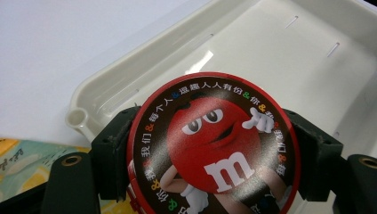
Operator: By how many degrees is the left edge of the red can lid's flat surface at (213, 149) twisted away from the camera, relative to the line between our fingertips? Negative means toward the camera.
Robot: -4
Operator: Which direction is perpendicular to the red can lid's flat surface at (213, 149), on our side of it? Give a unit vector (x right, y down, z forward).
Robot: [0.06, -0.31, -0.95]
